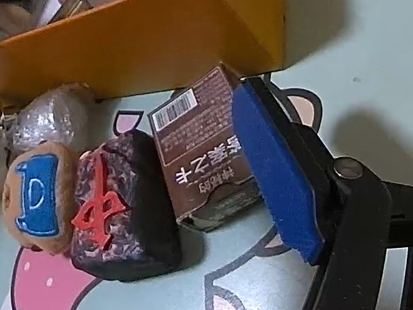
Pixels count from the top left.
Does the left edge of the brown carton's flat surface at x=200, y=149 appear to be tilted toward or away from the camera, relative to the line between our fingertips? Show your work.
Normal (right, down, forward): [-0.51, -0.35, -0.78]
Line between the fingertips: [0.97, -0.05, 0.24]
Result: away

